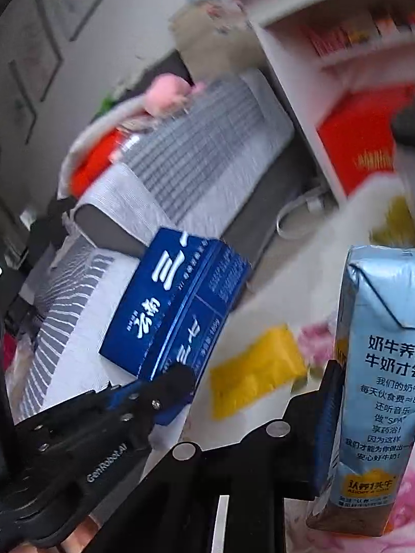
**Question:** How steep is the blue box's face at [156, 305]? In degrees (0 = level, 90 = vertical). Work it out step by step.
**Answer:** Normal (right, down, forward): (-0.31, -0.44, -0.84)
Up: (-0.63, -0.64, -0.44)
Result: 32 degrees

